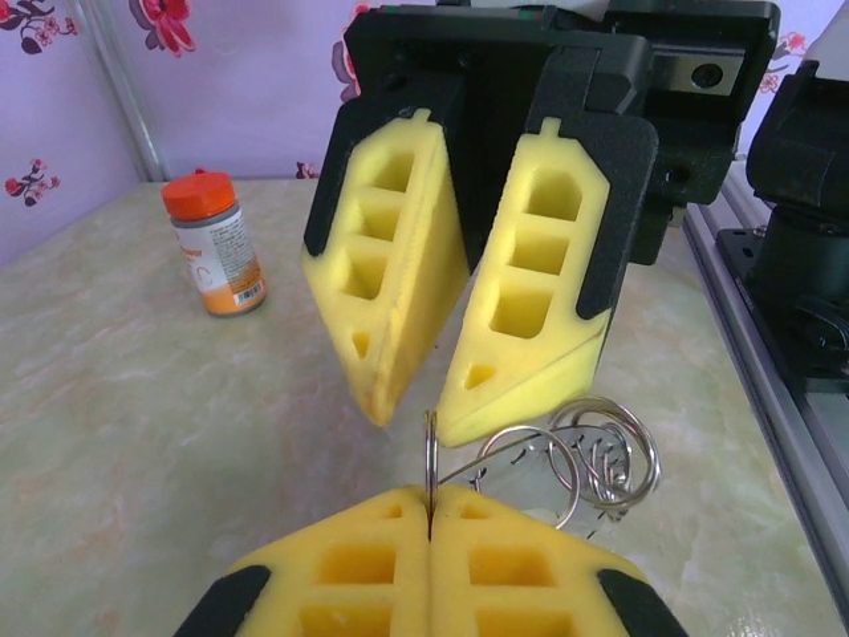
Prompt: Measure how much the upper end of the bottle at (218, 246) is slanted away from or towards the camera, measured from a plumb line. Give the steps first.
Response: Ends: upper (191, 174); lower (243, 313)
Axis, lower to upper (right, down, forward): x=-0.13, y=-0.82, z=-0.55
Up: x=-0.10, y=-0.81, z=-0.57
Result: Away from the camera by 2°

